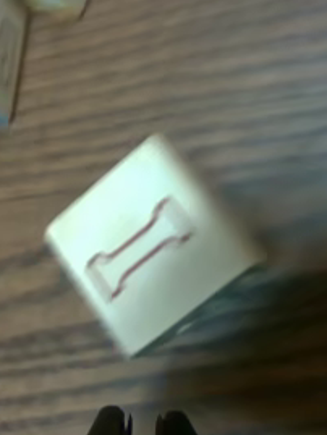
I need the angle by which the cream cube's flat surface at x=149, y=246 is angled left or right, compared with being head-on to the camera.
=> left by 19°
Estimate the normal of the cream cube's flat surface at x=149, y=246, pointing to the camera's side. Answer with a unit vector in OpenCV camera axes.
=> [-0.30, -0.09, -0.95]
